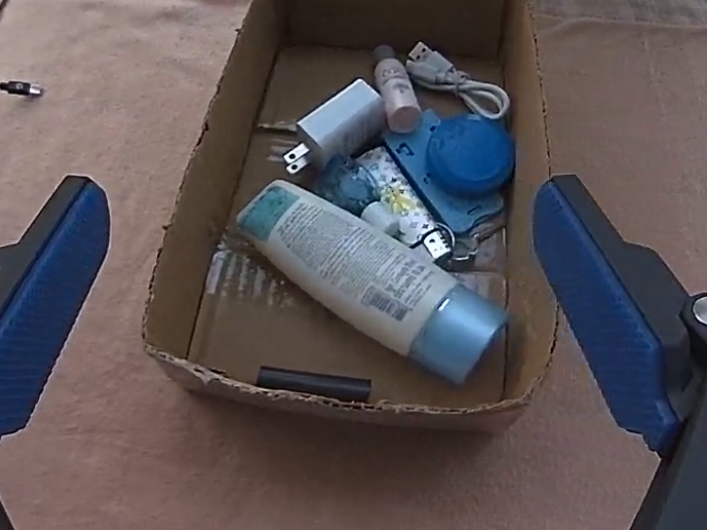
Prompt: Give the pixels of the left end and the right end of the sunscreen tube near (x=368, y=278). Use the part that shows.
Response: (x=253, y=196) and (x=486, y=355)

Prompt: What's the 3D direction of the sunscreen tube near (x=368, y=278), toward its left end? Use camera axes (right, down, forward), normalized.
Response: [-0.76, -0.54, 0.35]

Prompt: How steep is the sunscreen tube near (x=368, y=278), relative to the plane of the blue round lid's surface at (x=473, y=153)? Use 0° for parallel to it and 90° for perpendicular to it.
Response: 11°.

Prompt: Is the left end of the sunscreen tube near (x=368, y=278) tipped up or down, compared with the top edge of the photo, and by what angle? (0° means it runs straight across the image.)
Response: Up by 34°.

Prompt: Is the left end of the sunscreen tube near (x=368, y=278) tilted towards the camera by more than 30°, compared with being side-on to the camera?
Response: No.

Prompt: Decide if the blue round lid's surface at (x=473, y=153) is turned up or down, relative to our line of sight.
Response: Up.

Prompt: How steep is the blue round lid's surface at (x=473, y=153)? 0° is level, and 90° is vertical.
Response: 8°.

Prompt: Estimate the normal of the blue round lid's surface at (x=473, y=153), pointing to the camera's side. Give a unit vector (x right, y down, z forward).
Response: [0.03, -0.31, -0.95]

